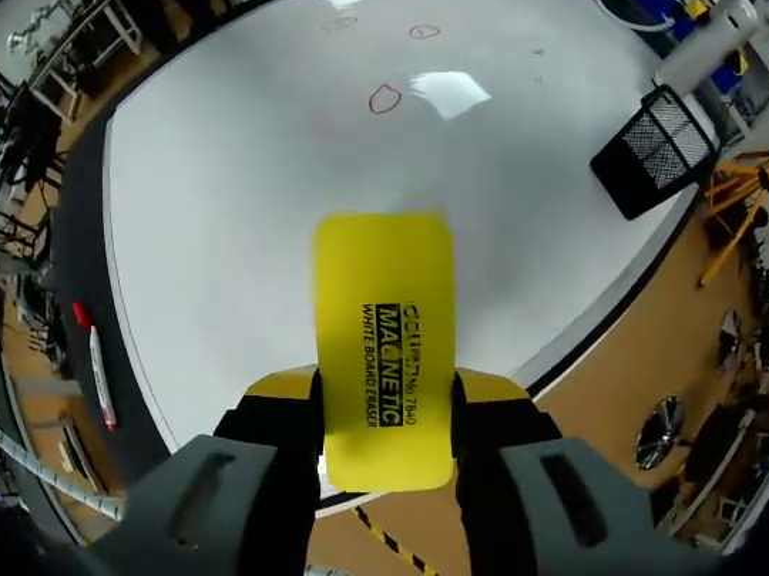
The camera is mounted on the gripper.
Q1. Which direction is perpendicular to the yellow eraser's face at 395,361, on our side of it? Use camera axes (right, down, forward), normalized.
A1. [0.05, -0.05, -1.00]

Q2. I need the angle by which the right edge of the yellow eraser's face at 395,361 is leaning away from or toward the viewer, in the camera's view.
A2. away from the viewer by 5°

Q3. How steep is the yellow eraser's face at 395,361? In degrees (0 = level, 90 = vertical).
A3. 7°

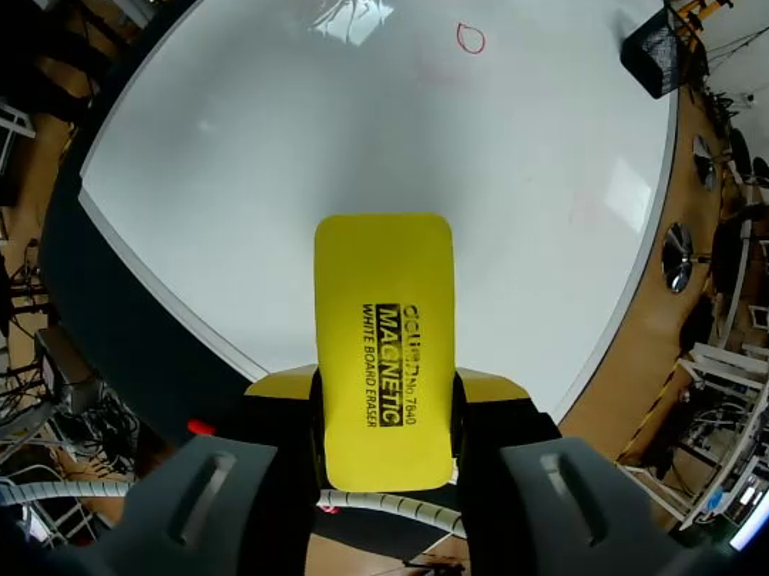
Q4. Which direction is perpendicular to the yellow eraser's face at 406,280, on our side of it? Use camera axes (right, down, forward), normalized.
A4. [0.05, -0.16, -0.99]

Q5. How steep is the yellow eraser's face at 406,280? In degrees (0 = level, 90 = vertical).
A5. 17°

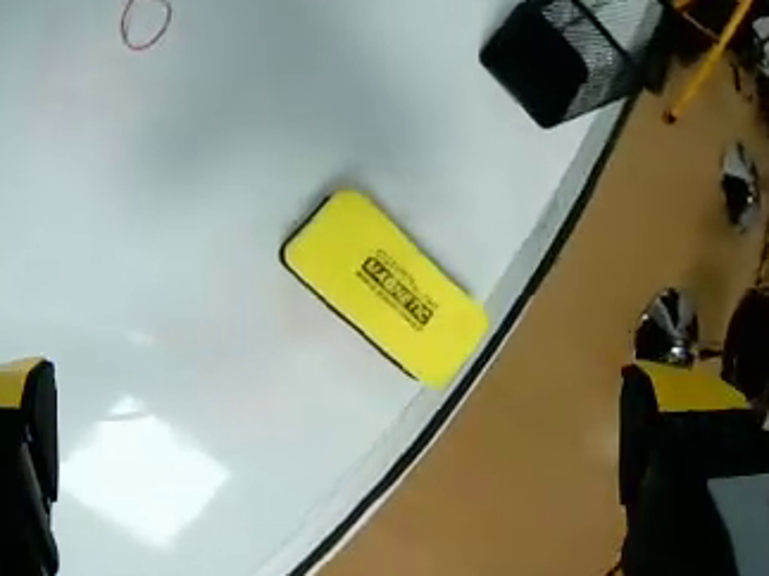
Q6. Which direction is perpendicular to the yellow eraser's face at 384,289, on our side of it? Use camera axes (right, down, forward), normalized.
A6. [0.34, 0.07, -0.94]

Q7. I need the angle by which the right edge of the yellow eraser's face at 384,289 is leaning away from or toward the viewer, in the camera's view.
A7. away from the viewer by 20°

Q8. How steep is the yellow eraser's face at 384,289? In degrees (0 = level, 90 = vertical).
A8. 2°

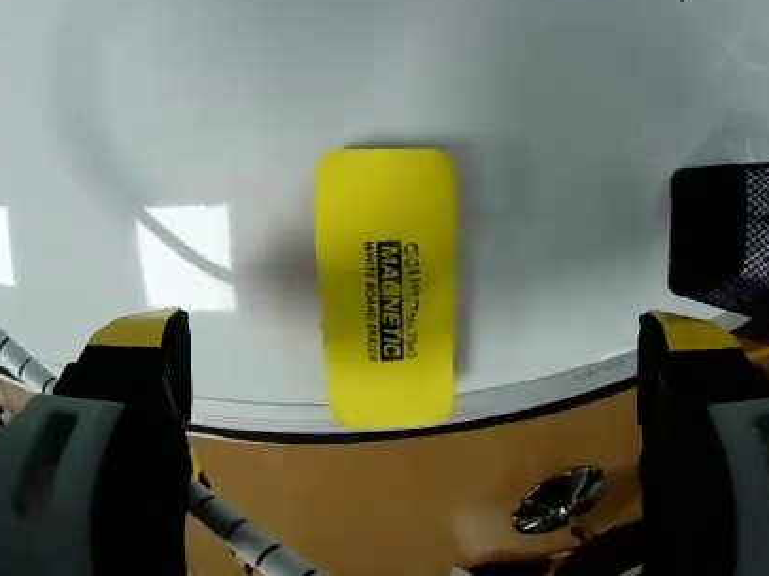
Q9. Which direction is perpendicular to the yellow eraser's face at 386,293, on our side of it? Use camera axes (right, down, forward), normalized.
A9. [0.06, 0.27, -0.96]

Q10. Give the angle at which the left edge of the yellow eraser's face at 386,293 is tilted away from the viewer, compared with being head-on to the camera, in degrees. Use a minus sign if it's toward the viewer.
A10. -4

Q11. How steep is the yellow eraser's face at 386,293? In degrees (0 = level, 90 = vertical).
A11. 1°

